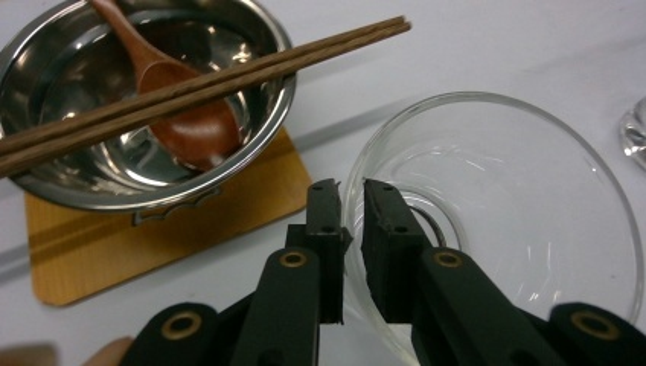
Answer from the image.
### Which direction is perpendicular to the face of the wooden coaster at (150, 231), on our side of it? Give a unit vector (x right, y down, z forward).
[0.05, -0.43, -0.90]

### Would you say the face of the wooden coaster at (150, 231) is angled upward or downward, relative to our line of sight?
Upward.

